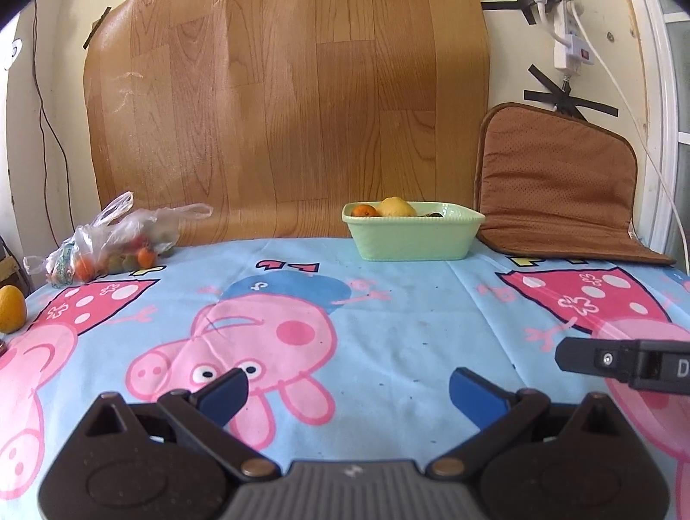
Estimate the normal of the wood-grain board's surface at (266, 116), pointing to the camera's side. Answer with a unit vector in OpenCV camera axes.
x=-0.07, y=0.42, z=-0.91
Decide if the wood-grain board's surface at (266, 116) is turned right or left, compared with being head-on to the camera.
Left
